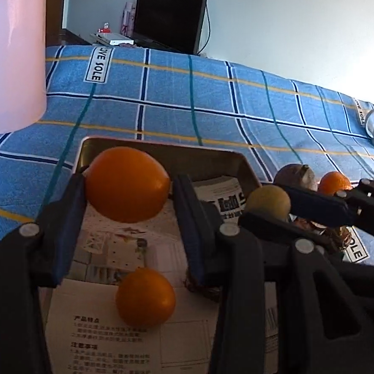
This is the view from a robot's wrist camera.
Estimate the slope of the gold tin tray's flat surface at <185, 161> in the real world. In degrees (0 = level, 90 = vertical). 87°
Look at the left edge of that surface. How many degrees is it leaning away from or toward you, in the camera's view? 8° toward
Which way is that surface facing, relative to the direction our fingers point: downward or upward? Down
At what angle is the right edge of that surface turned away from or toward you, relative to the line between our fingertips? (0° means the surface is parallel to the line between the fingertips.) 5° toward
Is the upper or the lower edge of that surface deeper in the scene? Lower
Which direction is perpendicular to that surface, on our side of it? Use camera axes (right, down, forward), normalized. x=0.11, y=0.65, z=-0.75
